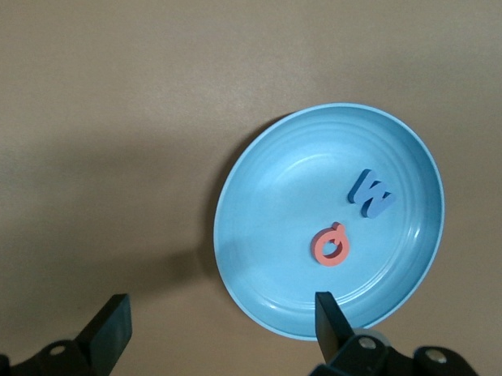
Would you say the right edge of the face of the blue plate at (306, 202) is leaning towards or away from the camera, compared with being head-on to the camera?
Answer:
Away
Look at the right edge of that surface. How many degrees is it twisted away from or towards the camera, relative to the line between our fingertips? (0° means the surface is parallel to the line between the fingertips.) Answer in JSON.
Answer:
{"direction": "away", "degrees": 9}
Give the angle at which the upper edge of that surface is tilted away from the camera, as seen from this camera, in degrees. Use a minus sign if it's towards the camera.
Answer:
-14
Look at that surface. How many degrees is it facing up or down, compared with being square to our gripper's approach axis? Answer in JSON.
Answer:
{"direction": "down", "degrees": 4}
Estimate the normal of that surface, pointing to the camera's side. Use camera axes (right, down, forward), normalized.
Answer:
x=0.19, y=0.19, z=-0.96
